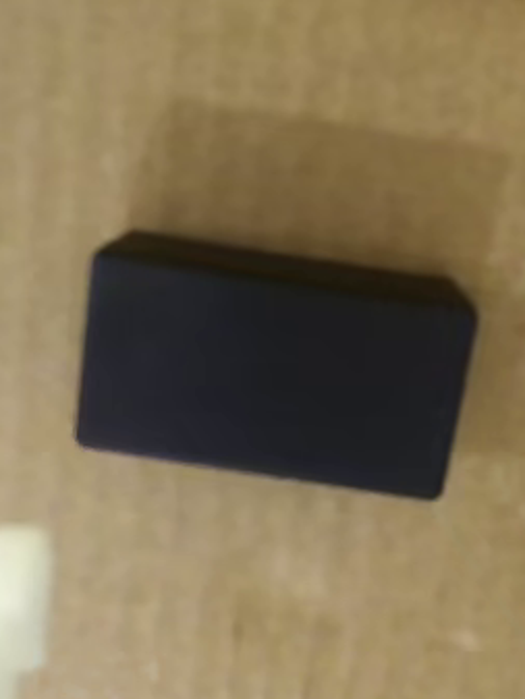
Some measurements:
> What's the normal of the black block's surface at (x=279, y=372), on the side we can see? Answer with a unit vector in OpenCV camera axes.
(0.00, 0.27, -0.96)
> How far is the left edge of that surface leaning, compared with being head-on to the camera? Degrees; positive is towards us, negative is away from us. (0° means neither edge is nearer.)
0
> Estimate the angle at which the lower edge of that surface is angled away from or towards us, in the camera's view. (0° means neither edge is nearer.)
17° away
